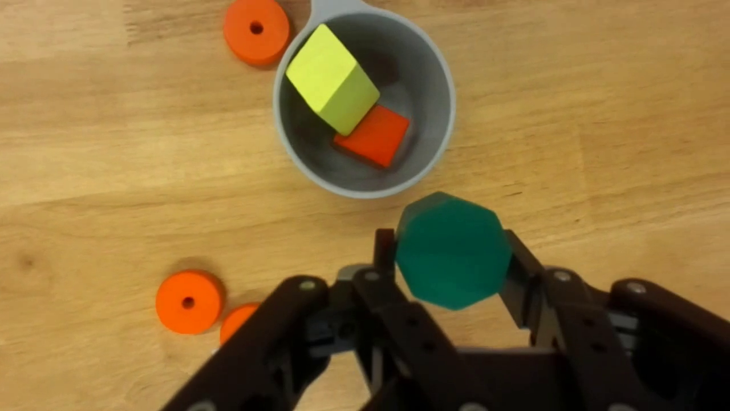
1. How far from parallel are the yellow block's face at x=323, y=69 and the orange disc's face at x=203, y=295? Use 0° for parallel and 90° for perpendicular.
20°
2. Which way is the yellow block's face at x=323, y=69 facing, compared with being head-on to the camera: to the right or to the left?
left
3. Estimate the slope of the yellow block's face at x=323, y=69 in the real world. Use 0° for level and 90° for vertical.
20°
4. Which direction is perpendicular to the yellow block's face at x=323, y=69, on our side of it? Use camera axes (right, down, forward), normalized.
x=-0.22, y=0.00, z=-0.98
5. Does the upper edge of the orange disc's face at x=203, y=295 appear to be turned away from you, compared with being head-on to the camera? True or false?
false
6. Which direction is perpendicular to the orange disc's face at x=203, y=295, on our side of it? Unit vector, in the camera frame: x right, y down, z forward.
x=0.12, y=0.08, z=-0.99
